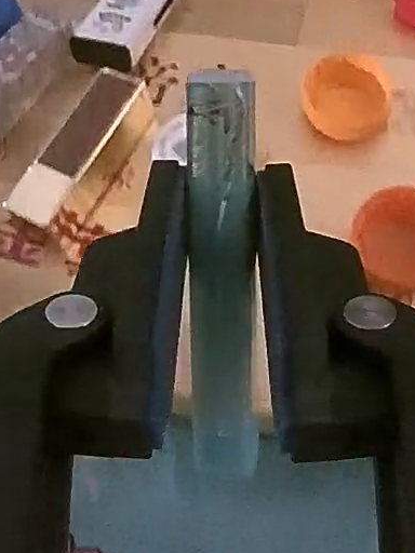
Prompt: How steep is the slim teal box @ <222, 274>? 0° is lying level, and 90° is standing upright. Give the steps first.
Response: Ends: upper <218, 69>; lower <227, 476>
Axis, lower to upper (right, down, forward): (-0.02, -0.97, -0.24)
Up: (-0.11, -0.41, -0.91)
Result: 38 degrees.

